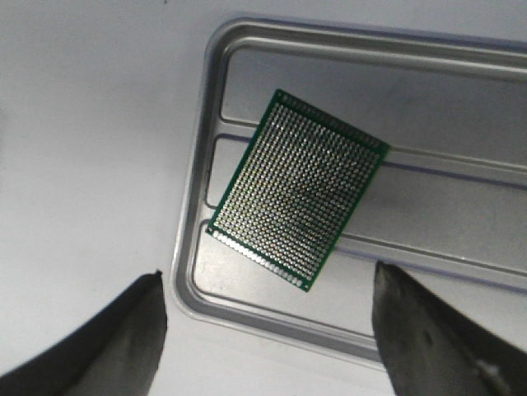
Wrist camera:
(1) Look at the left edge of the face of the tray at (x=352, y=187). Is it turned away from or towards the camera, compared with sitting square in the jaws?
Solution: away
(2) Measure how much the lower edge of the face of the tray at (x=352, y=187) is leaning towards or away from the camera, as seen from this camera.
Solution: 2 degrees away
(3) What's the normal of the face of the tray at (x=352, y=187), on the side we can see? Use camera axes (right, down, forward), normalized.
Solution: [-0.20, 0.06, -0.98]
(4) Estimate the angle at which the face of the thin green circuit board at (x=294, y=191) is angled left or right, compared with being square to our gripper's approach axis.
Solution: 12 degrees left
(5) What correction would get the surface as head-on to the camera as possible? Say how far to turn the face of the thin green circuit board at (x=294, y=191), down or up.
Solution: turn it 3 degrees up
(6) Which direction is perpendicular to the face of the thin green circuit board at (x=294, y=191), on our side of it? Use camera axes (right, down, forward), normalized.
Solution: [-0.21, 0.06, -0.98]
